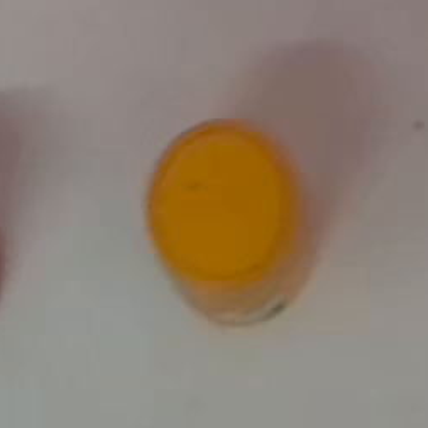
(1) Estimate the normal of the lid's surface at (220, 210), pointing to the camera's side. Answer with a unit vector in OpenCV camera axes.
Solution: [-0.15, -0.19, -0.97]
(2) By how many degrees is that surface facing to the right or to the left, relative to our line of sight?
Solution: left by 9 deg
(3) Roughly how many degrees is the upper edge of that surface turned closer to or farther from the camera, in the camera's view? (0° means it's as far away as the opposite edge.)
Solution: farther by 11 deg
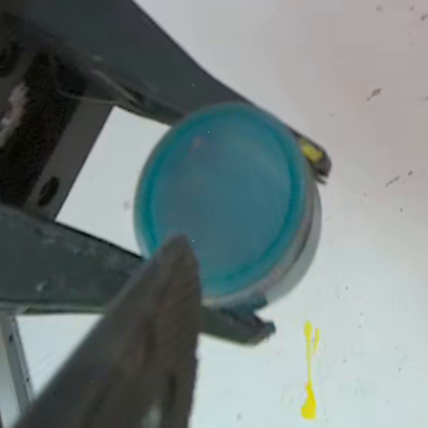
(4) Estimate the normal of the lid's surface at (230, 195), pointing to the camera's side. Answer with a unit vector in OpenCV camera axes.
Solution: [-0.24, -0.18, -0.95]
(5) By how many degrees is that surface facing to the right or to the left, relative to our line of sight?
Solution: left by 13 deg
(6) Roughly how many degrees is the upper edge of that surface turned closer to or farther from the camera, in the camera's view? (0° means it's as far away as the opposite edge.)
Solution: farther by 12 deg
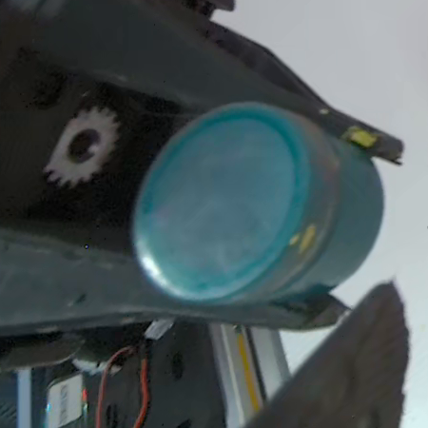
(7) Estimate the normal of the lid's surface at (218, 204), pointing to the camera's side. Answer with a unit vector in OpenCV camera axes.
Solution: [-0.60, -0.14, -0.79]
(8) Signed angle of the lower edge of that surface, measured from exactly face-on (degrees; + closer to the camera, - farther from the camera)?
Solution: 11
